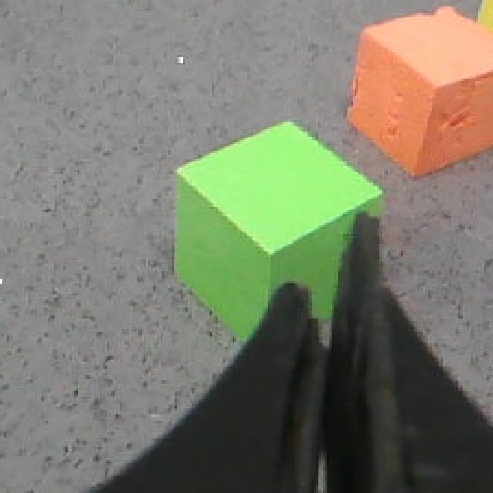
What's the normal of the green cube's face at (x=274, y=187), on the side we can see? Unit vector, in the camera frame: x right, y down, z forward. x=0.03, y=-0.71, z=-0.70
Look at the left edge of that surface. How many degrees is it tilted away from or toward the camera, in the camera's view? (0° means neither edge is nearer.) 5 degrees toward
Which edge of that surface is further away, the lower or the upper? upper
